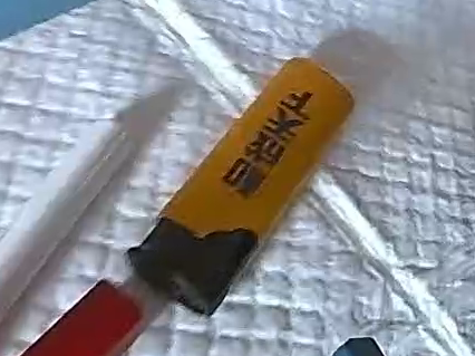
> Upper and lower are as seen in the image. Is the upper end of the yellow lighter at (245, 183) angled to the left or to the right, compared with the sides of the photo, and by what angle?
to the right by 36°
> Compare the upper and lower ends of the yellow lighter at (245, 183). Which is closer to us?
the lower end
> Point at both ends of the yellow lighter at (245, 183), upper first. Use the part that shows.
(326, 70) and (162, 295)
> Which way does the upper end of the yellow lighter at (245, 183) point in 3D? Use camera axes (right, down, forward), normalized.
x=0.50, y=-0.67, z=0.55
